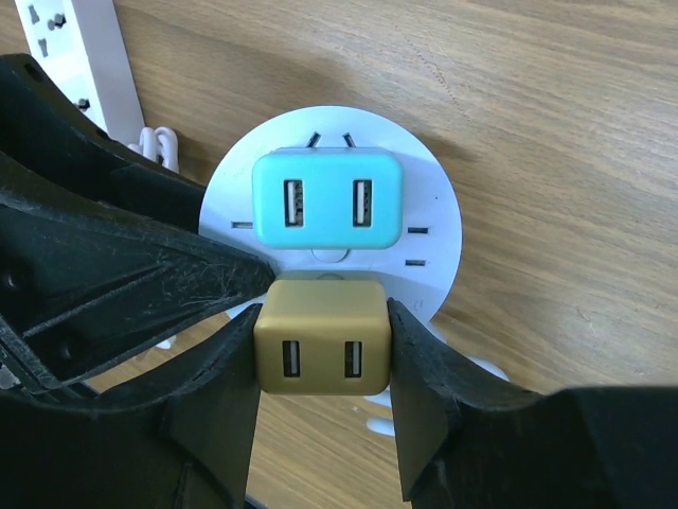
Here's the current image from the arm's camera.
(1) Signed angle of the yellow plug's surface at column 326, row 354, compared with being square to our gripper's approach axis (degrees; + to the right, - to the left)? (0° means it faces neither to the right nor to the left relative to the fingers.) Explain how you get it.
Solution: Normal (right, down, forward): x=-0.01, y=0.29, z=-0.96
Fingers: x=0.00, y=-0.76, z=0.65
Result: 0
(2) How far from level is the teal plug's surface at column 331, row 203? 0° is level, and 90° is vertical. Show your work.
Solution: Normal (right, down, forward): x=-0.06, y=0.25, z=-0.97
Up: x=-0.39, y=0.26, z=-0.88
Result: 20 deg
